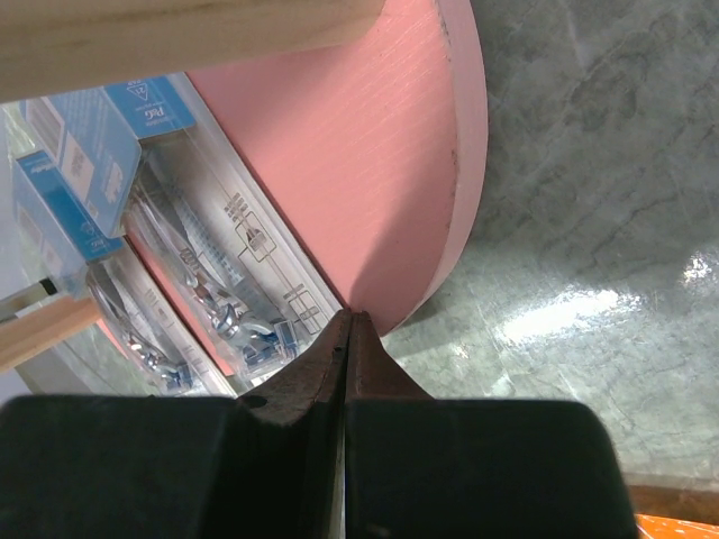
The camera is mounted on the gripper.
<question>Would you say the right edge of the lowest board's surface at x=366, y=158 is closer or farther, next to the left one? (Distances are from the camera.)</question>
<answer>closer</answer>
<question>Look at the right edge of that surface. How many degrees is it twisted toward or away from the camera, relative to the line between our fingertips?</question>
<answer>36° toward</answer>
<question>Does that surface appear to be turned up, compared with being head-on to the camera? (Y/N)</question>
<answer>N</answer>
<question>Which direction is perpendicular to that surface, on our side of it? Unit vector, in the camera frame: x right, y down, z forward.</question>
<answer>(-0.61, 0.45, -0.65)</answer>
